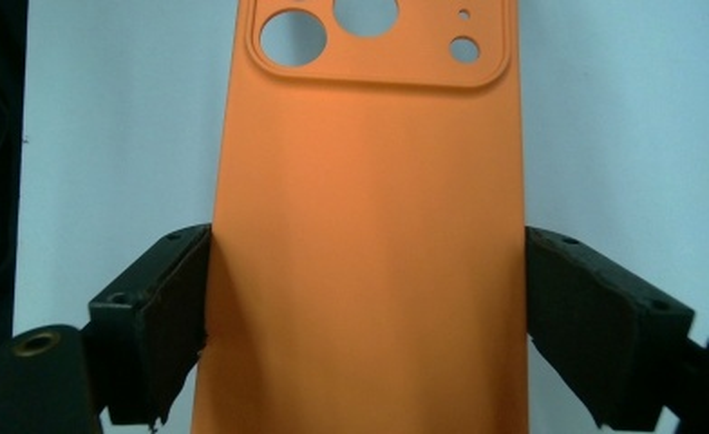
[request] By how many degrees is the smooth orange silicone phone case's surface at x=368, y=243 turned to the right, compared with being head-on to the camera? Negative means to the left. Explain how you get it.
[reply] Normal (right, down, forward): [0.07, -0.15, -0.99]
Result: 6
